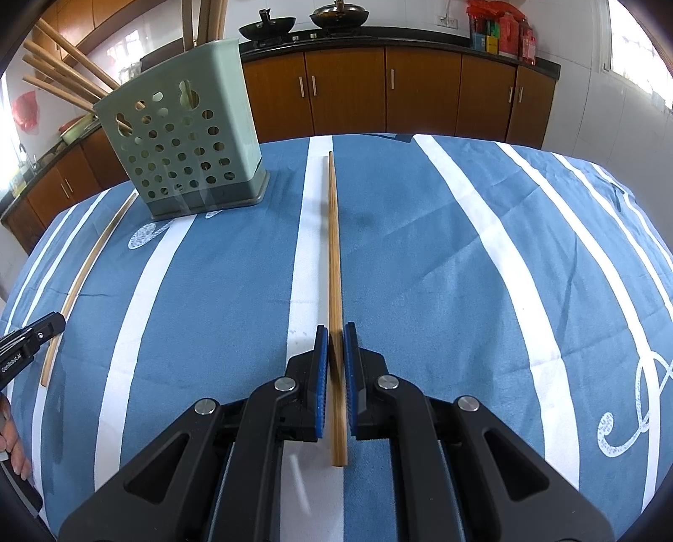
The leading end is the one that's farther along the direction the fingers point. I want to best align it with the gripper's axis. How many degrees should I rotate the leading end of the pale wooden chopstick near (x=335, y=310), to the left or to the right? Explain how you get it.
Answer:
Ends: upper (x=331, y=151); lower (x=340, y=466)
Axis, lower to upper (right, down, forward): [-0.02, -0.75, 0.66]
Fingers: [0.00, -0.27, 0.96]
Result: turn it right by 2°
